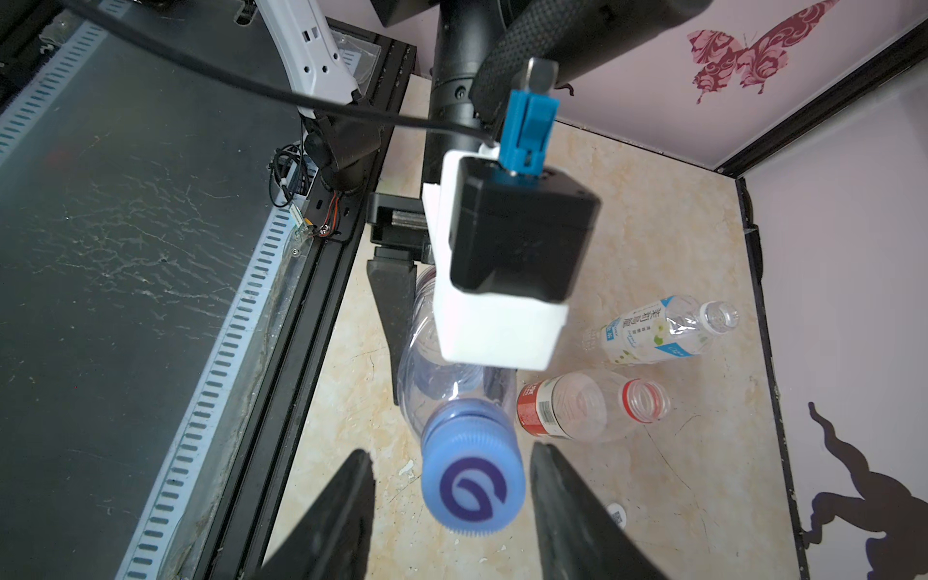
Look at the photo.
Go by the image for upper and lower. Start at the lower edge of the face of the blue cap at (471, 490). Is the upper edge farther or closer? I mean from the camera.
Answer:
Closer
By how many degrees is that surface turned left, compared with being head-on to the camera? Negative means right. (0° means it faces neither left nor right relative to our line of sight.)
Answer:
-4
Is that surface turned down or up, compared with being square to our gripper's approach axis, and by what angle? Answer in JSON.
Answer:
{"direction": "up", "degrees": 17}
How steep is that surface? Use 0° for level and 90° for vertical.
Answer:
31 degrees
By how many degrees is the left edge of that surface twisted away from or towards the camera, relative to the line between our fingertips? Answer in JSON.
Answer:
{"direction": "towards", "degrees": 1}
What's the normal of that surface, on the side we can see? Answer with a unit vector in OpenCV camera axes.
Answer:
[0.04, 0.19, -0.98]
